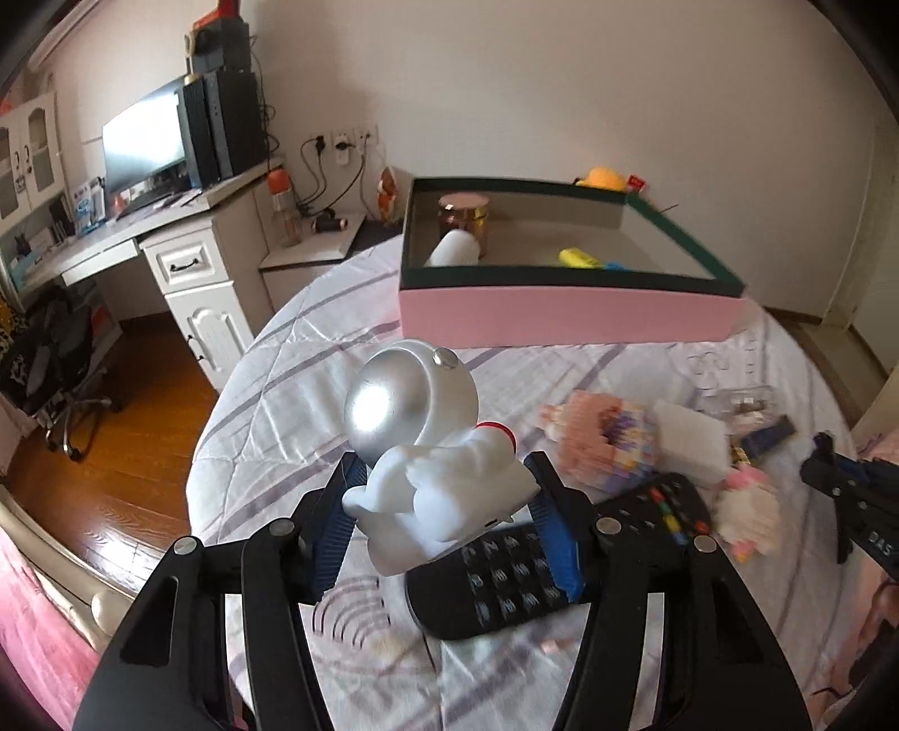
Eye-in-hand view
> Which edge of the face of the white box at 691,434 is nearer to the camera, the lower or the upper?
lower
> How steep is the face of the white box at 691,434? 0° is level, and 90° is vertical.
1°
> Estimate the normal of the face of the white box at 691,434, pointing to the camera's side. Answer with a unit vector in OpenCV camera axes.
(0.03, -0.71, -0.70)
